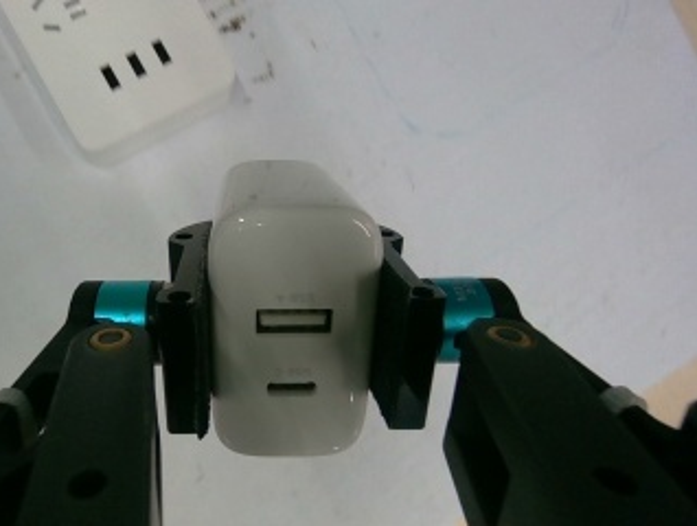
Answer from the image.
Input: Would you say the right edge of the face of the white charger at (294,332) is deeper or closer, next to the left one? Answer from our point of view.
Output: Deeper.
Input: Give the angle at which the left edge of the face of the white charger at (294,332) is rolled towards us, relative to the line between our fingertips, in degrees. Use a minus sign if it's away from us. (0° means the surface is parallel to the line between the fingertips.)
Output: 0
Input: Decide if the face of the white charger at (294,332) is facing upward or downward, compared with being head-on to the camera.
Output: Down.
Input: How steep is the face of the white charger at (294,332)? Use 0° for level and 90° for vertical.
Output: 19°.
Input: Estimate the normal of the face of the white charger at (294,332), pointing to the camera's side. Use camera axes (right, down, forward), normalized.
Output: (0.24, 0.28, -0.93)
